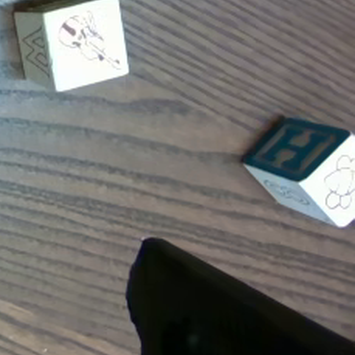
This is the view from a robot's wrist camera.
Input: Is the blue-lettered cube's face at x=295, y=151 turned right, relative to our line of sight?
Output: No.
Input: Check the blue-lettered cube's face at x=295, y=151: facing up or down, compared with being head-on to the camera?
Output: Up.
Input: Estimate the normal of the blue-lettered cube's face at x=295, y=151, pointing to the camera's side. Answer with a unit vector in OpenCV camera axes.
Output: x=-0.43, y=-0.61, z=-0.66
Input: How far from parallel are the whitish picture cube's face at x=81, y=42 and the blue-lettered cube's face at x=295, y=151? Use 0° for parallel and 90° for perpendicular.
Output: 85°.
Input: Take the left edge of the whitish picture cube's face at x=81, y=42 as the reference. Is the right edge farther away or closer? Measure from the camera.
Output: Farther away.
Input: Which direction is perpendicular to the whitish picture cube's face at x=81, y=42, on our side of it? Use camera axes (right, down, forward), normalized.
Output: x=0.58, y=0.28, z=-0.76
